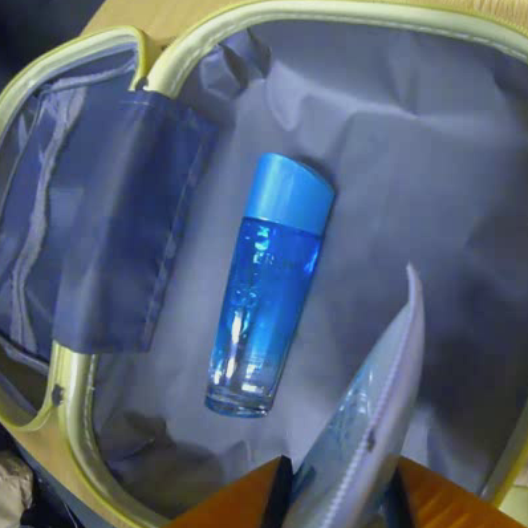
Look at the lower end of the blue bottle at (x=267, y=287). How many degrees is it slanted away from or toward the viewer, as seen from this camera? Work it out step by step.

Ends: lower (x=239, y=416); upper (x=300, y=158)
Axis, upper to lower (right, down, forward): [-0.21, 0.98, 0.02]
Result: 5° away

